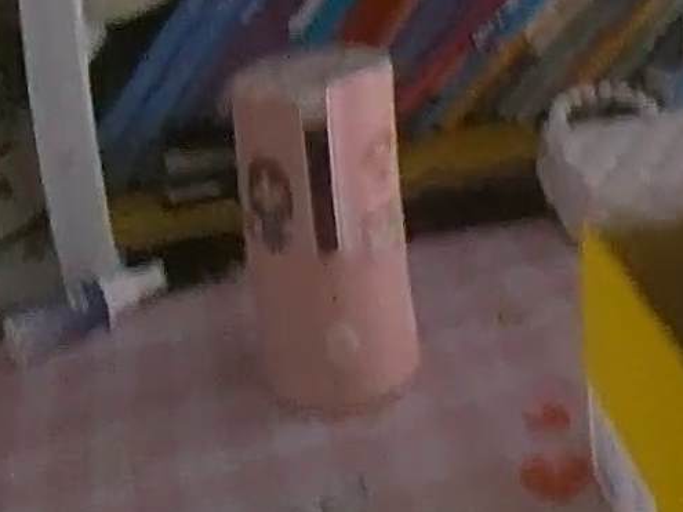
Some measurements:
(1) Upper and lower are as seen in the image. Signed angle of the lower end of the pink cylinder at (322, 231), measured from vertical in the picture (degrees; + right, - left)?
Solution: 5
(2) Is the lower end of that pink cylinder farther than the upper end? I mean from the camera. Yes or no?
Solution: yes
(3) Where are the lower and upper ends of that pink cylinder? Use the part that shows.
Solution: (344, 412) and (314, 49)
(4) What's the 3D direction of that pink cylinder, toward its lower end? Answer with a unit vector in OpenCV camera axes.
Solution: (0.10, 0.92, 0.39)
